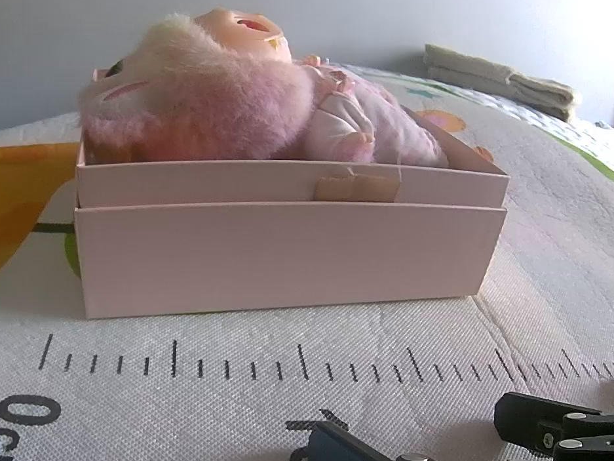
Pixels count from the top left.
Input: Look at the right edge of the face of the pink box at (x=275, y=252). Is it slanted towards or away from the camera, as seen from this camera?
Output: Away.
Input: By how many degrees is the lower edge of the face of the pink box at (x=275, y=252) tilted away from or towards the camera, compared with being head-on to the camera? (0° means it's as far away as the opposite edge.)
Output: 33° away.
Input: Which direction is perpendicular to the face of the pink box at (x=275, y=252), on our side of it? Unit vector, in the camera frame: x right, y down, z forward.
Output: x=0.31, y=0.49, z=-0.82
